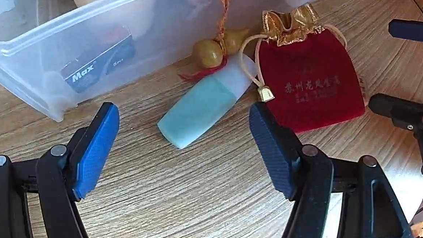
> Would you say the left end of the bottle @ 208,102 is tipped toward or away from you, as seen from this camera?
Toward.
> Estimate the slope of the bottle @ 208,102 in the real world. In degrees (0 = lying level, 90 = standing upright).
4 degrees.
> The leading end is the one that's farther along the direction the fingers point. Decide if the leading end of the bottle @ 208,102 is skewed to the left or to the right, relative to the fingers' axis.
Right.
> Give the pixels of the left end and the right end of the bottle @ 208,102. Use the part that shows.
166,138 and 248,64
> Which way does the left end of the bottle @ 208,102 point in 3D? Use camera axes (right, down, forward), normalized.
x=-0.71, y=0.67, z=-0.22
